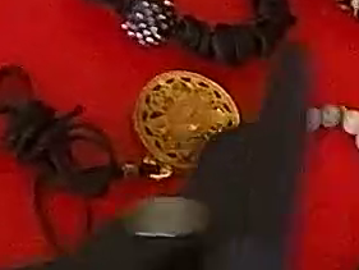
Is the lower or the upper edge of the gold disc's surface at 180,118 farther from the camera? the upper edge
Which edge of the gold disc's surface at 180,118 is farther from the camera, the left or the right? the right edge
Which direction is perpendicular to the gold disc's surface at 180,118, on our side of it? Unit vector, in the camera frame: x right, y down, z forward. (0.19, -0.35, -0.92)
